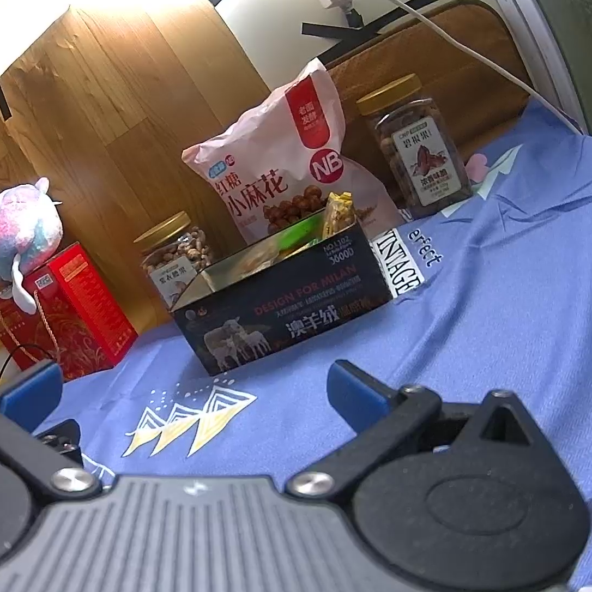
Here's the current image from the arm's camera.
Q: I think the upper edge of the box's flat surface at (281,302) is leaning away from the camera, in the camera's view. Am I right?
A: No.
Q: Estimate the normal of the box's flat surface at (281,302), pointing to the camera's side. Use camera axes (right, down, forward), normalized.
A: [-0.05, 0.42, -0.91]
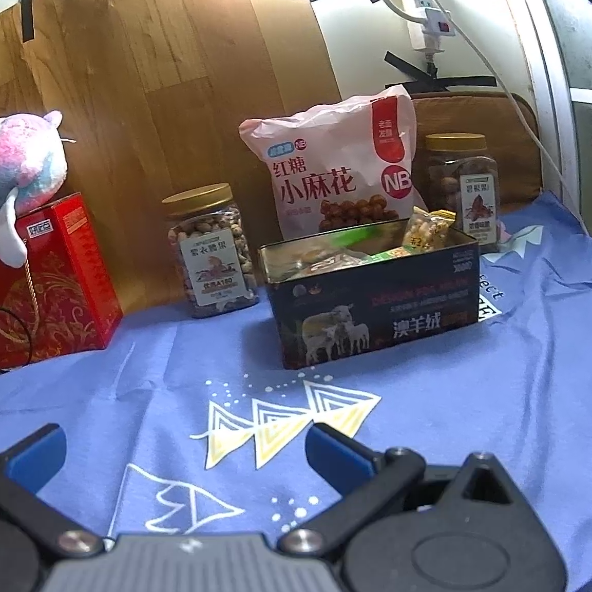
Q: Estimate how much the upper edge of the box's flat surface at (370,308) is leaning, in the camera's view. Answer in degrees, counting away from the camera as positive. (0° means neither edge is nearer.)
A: -24
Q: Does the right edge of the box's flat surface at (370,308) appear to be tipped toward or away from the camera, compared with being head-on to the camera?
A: Away from the camera.
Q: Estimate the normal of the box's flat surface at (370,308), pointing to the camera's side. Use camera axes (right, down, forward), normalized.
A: [0.16, 0.36, -0.92]
